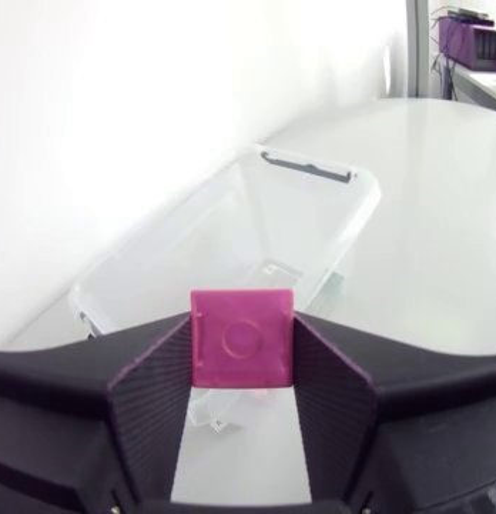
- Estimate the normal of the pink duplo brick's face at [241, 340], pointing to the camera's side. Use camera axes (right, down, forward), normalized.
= x=0.00, y=-0.08, z=-1.00
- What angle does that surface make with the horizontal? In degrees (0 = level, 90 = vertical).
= 40°
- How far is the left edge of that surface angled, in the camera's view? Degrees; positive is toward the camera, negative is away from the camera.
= -1
